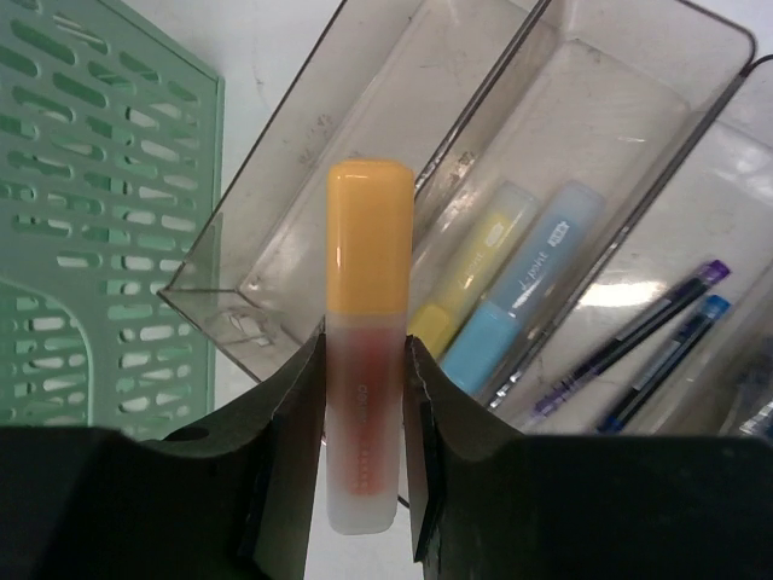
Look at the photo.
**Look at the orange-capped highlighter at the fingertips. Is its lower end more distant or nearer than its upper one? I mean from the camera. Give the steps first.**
Ends: lower <360, 533>; upper <373, 159>
Axis, upper to lower (right, down, forward): x=-0.04, y=0.98, z=0.20
Result: more distant

